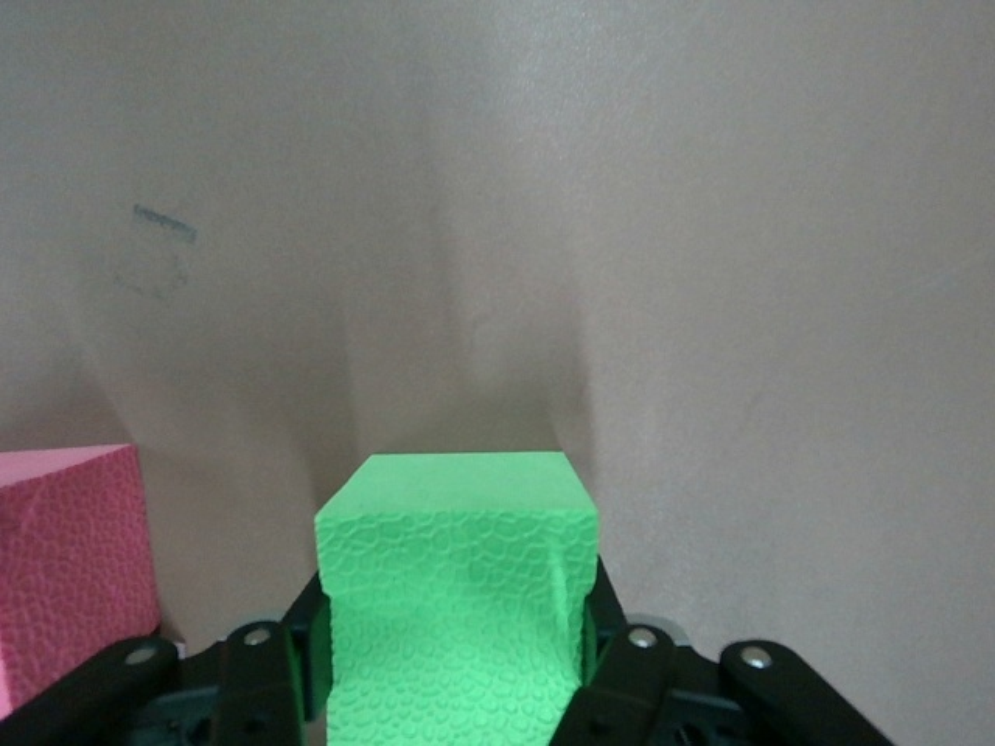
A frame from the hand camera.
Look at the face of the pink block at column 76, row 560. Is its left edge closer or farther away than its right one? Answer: closer
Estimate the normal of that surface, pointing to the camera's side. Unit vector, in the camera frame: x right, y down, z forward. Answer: [0.99, -0.10, 0.01]
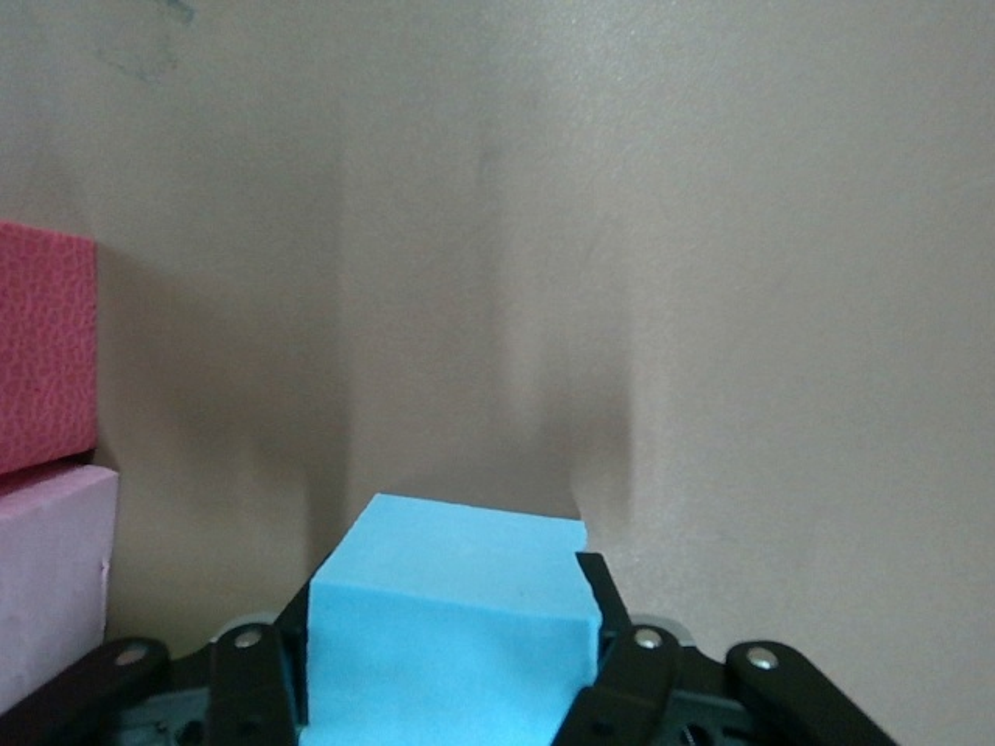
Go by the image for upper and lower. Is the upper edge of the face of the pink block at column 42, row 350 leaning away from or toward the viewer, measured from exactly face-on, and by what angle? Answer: 2° toward
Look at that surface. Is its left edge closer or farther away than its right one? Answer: closer
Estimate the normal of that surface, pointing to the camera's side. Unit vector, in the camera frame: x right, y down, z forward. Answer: [1.00, 0.03, 0.01]
